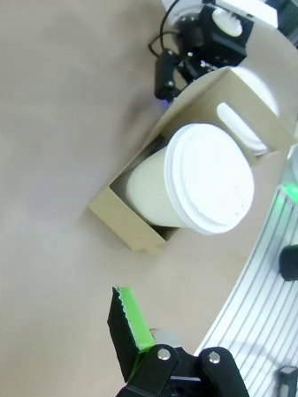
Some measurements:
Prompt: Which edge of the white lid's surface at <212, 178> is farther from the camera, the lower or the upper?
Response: The upper edge

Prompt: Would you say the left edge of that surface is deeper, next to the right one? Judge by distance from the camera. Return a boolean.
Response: False

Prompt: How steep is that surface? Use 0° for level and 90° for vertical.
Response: 4°

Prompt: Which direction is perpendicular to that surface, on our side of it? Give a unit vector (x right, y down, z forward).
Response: (0.41, -0.17, -0.90)

